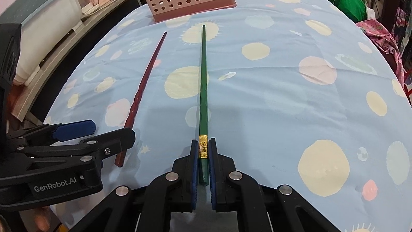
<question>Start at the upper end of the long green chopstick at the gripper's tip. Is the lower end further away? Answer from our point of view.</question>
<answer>No.</answer>
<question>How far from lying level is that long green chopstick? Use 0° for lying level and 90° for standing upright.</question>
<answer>2 deg.</answer>
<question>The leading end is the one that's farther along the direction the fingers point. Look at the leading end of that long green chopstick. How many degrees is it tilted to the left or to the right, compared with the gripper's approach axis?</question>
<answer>0 deg.</answer>
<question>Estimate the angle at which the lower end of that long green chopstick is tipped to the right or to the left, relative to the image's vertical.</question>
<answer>0 deg.</answer>
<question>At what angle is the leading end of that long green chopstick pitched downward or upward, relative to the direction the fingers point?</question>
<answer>37 deg up.</answer>
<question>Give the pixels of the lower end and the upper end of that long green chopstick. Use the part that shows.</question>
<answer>203,185 and 203,24</answer>
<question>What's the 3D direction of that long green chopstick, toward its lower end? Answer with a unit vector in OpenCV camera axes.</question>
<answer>x=0.01, y=0.82, z=-0.57</answer>
